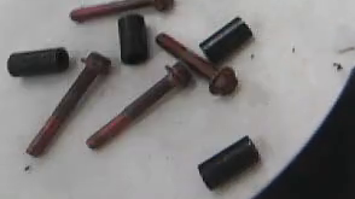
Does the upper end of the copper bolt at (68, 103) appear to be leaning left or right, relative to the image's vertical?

Right

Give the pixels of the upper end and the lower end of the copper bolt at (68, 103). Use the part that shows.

(103, 56) and (31, 155)

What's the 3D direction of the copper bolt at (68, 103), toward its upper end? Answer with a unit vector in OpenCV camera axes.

[0.51, -0.86, 0.11]

